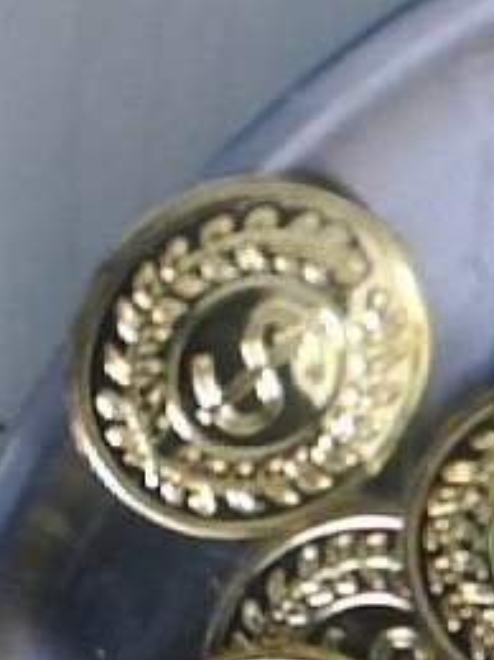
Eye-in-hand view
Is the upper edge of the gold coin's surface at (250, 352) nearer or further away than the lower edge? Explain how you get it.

Normal (right, down, forward): (0.19, 0.24, -0.95)
Result: Nearer

